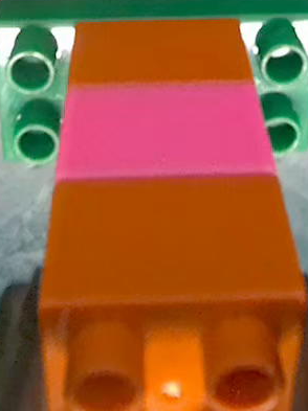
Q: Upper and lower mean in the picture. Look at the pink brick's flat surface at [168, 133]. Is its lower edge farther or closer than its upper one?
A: closer
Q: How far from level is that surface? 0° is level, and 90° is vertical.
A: 89 degrees
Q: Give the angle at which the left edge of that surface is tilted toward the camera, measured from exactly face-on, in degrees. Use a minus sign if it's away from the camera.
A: 1
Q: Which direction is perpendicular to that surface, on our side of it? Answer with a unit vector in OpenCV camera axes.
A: [0.00, -0.70, -0.71]
